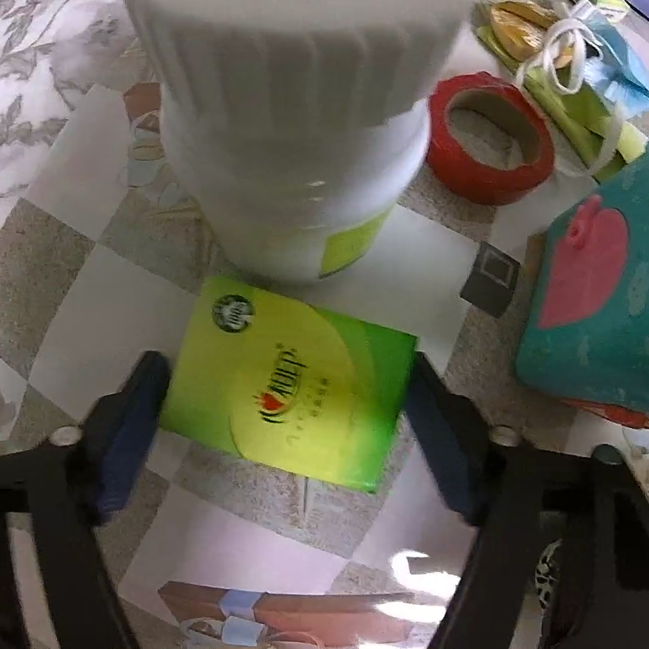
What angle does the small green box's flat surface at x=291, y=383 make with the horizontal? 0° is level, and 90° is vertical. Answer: 3°
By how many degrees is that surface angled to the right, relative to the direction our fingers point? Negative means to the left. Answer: -1
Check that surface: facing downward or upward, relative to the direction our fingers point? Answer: up
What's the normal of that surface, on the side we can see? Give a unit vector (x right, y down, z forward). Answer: x=0.11, y=-0.14, z=-0.98
